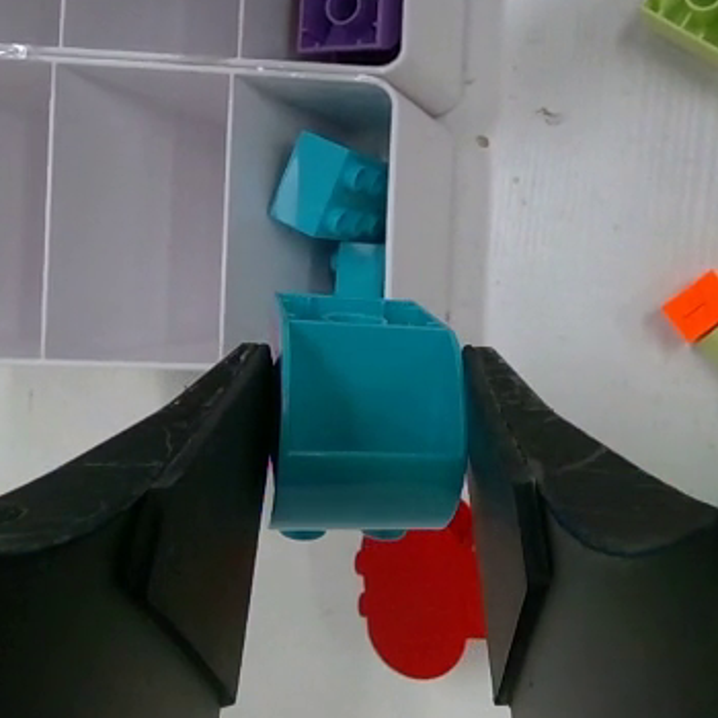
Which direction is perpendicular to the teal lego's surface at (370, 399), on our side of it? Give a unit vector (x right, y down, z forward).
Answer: (0.17, -0.38, -0.91)
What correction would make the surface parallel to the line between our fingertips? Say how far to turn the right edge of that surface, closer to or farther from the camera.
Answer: Turn it 12 deg closer to the camera.
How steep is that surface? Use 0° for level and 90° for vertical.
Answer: 42 deg.
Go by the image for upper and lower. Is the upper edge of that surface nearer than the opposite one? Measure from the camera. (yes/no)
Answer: No.
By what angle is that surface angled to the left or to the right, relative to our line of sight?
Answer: 11 deg right.
